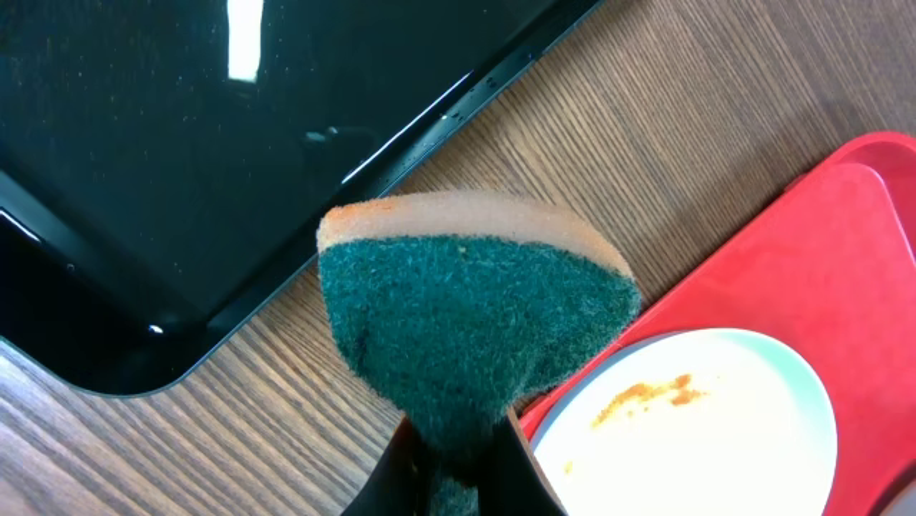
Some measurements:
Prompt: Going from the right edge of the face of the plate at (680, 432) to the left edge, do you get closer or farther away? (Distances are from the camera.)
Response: Closer.

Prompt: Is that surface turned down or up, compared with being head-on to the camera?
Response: Down.

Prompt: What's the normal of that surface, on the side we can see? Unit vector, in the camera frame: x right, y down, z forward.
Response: x=0.21, y=0.21, z=-0.96

